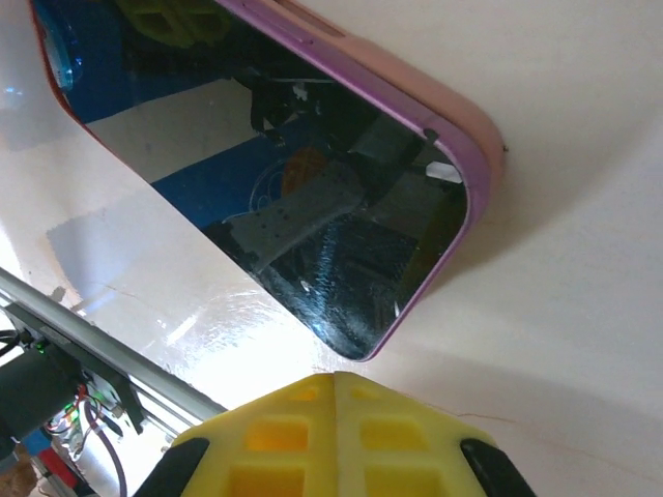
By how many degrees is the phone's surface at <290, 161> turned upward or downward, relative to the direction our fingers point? 7 deg down
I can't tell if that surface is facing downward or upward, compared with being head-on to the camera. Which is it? down
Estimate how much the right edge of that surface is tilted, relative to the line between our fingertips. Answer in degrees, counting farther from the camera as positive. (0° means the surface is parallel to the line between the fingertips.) -32
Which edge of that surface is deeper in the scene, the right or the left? left
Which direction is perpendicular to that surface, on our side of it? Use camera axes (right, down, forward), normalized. [-0.54, 0.47, -0.70]
